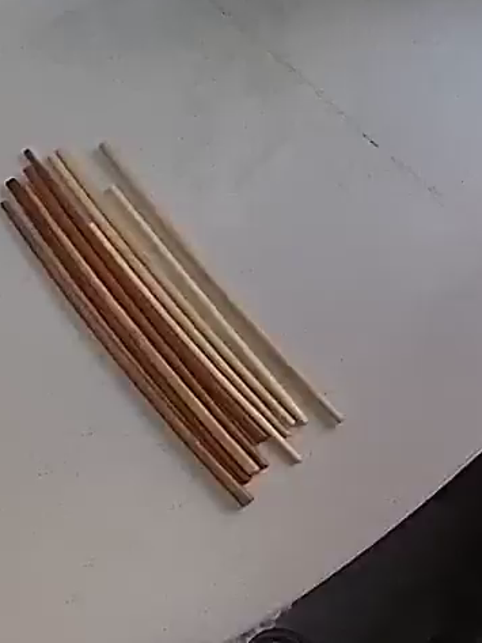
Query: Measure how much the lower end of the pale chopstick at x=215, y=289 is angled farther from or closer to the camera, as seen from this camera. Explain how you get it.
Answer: Ends: lower x=338, y=423; upper x=98, y=147
Axis, upper to lower (right, down, forward): x=0.61, y=0.74, z=-0.29
Result: 21 degrees closer to the camera
